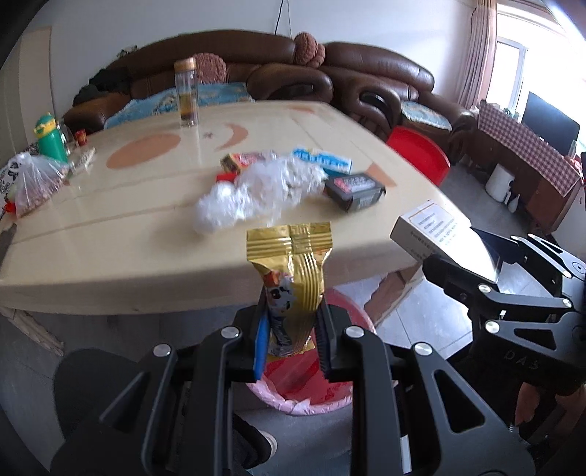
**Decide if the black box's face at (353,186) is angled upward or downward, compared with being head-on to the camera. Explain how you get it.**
Normal (right, down, forward): [0.19, -0.69, -0.70]
Result: up

